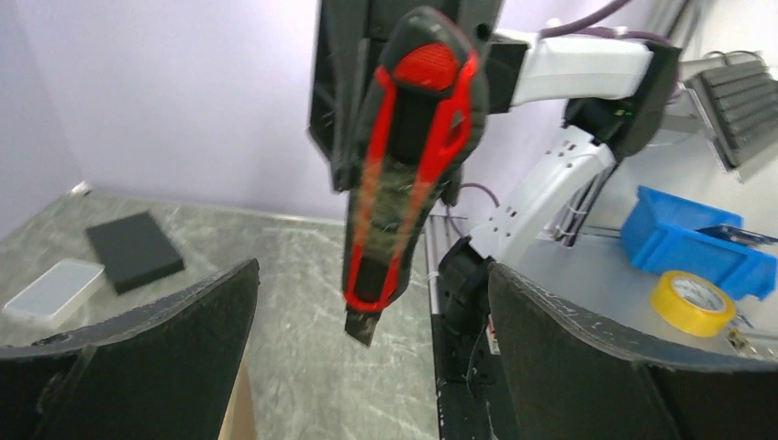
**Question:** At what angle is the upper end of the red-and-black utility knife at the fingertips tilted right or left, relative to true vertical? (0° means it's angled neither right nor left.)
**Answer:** right by 6°

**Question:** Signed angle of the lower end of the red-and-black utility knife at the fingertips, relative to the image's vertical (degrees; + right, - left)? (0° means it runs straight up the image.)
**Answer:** -17

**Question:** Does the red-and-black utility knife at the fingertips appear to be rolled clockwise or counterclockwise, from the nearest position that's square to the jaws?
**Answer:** clockwise

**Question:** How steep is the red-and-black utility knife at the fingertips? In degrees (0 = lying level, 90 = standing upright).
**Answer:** 81°

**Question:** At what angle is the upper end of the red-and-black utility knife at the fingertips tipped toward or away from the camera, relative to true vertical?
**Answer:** toward by 7°

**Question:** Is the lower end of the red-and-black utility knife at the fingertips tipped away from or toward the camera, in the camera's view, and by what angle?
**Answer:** away by 44°

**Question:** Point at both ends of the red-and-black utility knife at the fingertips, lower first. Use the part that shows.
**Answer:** (352,341) and (452,13)

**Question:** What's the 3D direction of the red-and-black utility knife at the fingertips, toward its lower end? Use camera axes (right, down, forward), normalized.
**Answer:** x=-0.21, y=0.71, z=0.67

